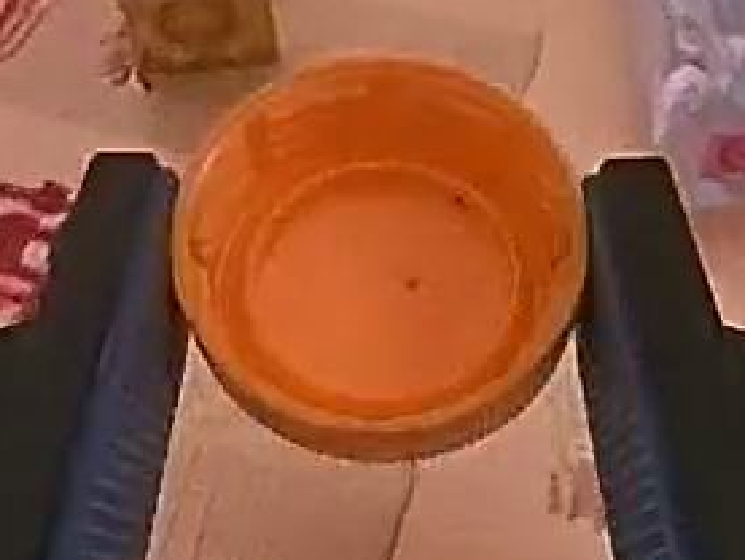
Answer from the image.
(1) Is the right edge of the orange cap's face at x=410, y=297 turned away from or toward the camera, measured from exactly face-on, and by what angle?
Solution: Toward the camera by 8°.
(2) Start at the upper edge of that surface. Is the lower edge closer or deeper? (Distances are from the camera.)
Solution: Closer.
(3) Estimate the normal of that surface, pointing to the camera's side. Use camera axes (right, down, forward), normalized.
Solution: (-0.15, -0.34, -0.93)
